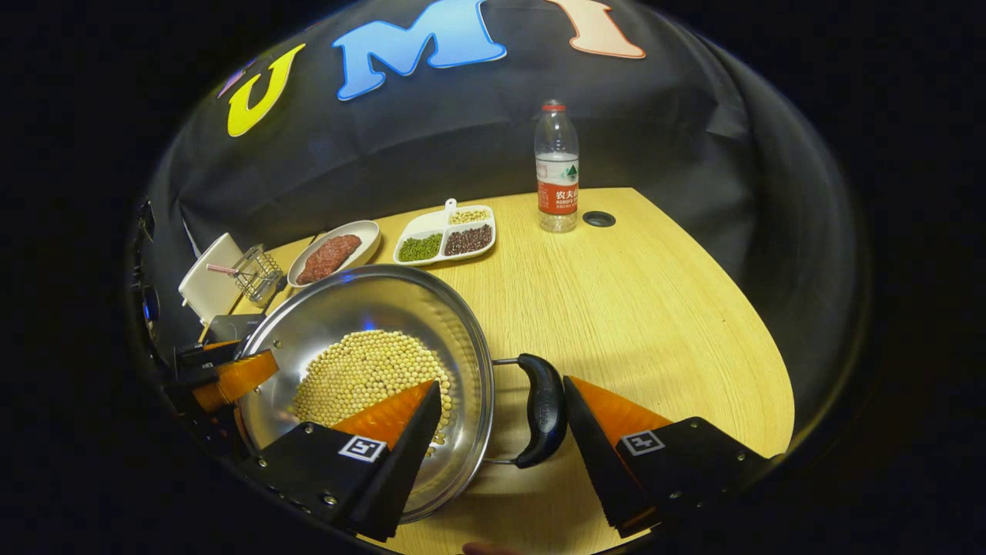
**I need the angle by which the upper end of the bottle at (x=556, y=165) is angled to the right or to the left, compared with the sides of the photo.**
Left by 3°

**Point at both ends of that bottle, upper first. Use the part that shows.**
(x=549, y=100) and (x=557, y=232)

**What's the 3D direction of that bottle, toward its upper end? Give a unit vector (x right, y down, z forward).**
(-0.11, -0.83, -0.55)

